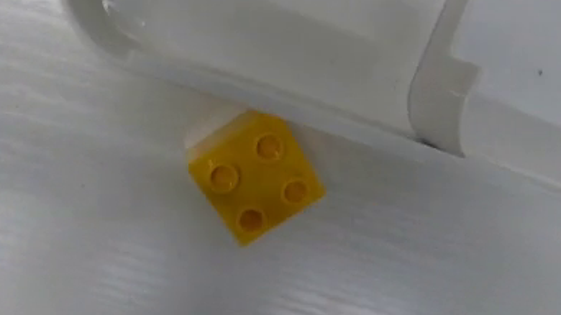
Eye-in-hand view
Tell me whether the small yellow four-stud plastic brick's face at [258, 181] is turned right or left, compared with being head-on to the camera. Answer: right
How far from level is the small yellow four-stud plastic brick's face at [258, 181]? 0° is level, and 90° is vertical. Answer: 2 deg
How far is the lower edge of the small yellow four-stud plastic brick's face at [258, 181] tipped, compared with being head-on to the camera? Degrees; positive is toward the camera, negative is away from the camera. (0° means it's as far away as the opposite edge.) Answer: -15
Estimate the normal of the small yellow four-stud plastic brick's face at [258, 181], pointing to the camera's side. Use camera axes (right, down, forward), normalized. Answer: (0.18, 0.21, -0.96)
